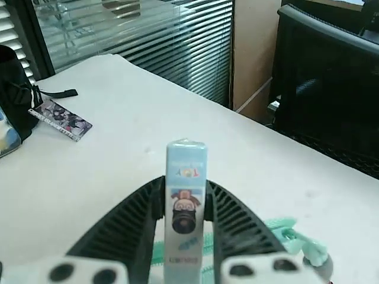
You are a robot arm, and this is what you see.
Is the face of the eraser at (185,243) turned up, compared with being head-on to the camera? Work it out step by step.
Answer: Normal (right, down, forward): (0.00, 0.18, -0.98)
Result: No
